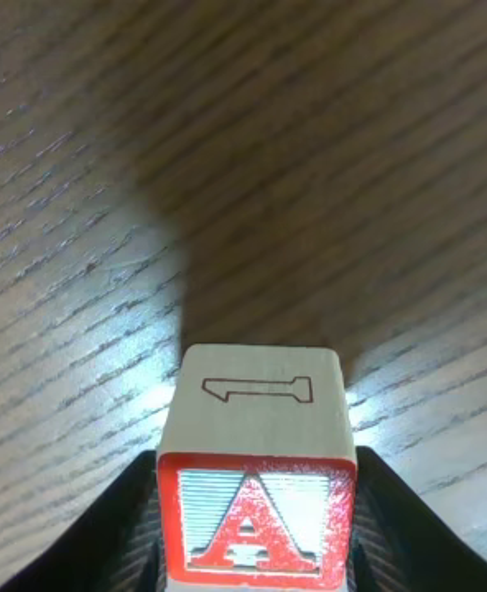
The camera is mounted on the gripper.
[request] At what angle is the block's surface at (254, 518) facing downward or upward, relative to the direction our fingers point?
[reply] Upward by 6°
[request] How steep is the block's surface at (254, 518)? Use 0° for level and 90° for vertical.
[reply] 8°
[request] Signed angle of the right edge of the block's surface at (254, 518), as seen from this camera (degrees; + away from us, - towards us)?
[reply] -3
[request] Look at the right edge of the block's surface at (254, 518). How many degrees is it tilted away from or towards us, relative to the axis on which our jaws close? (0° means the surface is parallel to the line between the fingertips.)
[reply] Towards us by 2°
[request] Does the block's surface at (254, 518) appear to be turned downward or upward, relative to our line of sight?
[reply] Downward
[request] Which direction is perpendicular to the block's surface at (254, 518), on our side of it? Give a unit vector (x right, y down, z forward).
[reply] x=-0.06, y=0.32, z=-0.94
